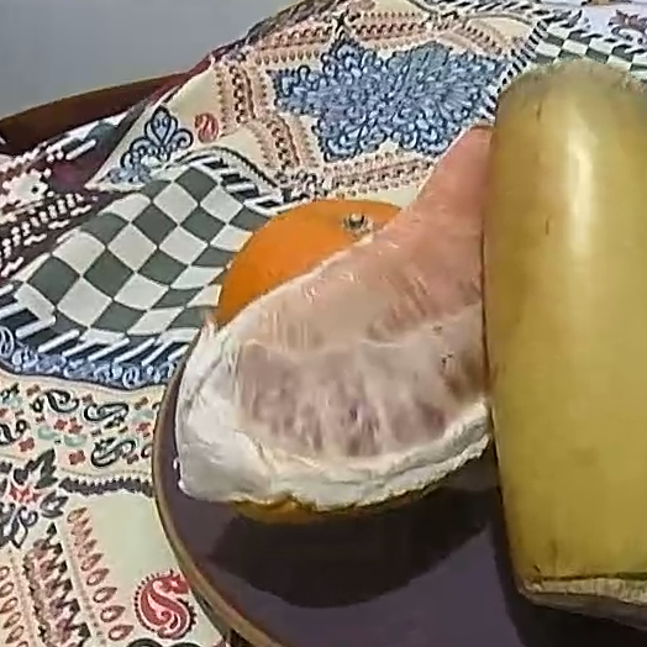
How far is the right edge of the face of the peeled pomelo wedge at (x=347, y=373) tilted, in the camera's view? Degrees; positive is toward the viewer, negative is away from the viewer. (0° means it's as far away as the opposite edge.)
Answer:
-20
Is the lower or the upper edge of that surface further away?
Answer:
The upper edge
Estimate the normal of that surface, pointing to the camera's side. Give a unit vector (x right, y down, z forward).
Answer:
x=0.31, y=-0.37, z=-0.88
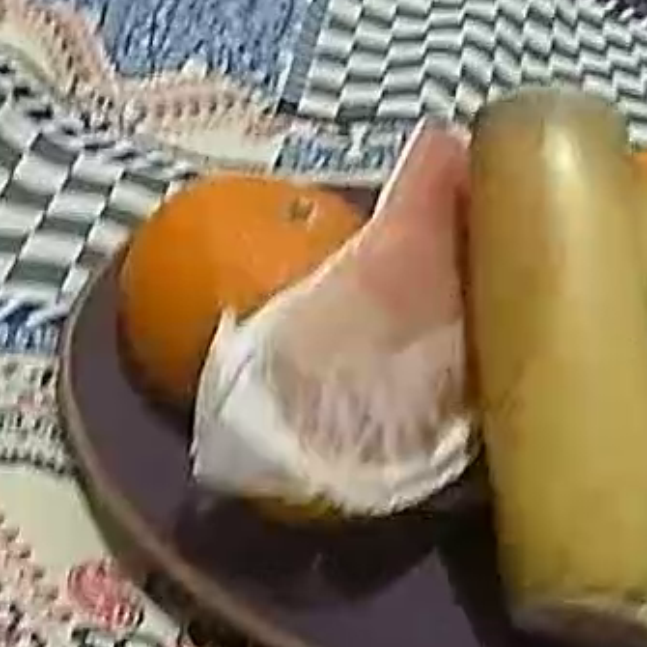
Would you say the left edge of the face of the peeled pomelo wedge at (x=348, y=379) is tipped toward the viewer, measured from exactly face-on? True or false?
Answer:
True
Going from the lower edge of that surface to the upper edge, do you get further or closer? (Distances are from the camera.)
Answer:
Further
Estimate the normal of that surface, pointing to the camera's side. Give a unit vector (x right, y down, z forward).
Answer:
x=0.64, y=-0.30, z=-0.71
